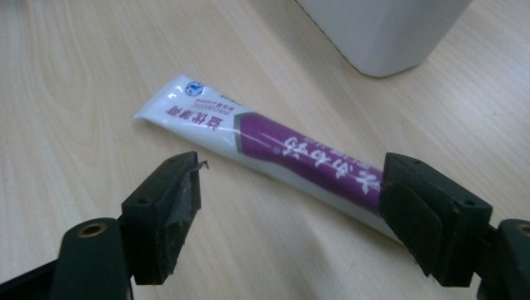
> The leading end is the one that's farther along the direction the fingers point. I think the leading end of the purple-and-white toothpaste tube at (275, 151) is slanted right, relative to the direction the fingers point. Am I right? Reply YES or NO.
NO
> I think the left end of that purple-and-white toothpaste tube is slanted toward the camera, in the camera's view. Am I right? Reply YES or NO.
NO
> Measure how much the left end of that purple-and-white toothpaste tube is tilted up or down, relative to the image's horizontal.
up by 27 deg
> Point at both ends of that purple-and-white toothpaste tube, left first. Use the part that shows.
(147, 87) and (407, 217)
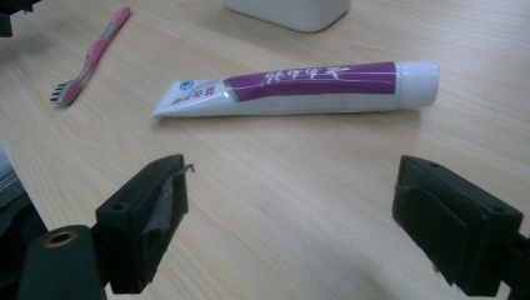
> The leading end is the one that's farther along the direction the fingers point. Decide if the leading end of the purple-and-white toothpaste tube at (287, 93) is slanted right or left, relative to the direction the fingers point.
left
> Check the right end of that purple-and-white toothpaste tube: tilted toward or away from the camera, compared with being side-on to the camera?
toward
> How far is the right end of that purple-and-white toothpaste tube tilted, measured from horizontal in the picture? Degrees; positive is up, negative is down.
4
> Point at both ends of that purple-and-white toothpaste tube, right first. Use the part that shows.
(438, 83) and (149, 102)
